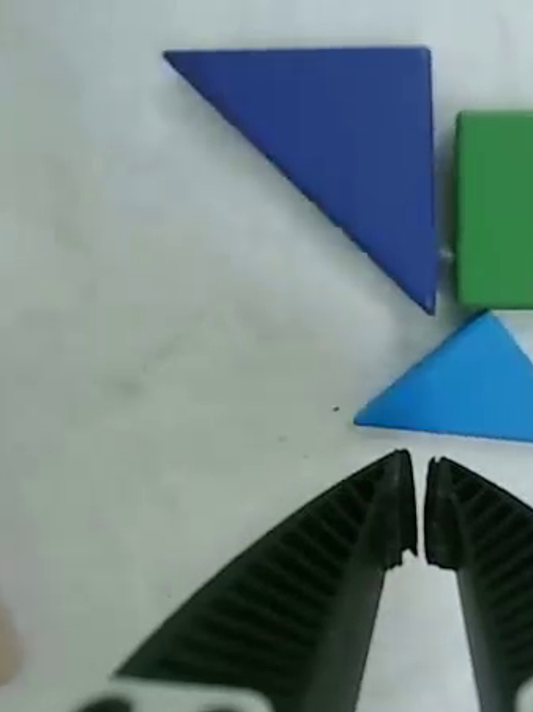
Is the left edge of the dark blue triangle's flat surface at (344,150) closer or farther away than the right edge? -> Farther away
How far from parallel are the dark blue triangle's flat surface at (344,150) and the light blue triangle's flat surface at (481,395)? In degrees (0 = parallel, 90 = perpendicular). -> 3°
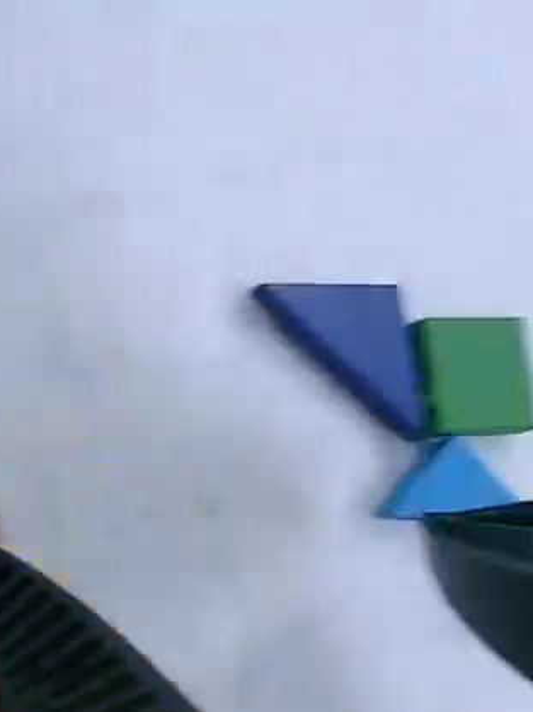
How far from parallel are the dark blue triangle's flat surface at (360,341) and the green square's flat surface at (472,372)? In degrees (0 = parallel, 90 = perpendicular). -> 2°
